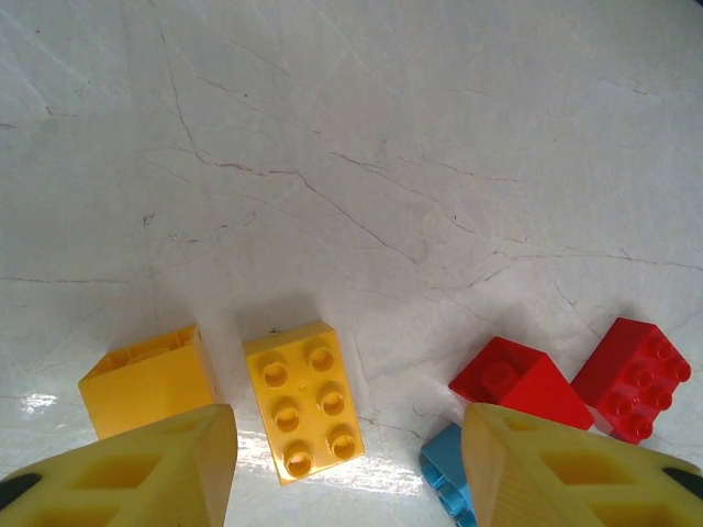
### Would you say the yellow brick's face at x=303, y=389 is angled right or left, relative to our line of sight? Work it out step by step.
Normal (right, down, forward): x=0.33, y=0.00, z=-0.94
Result: right

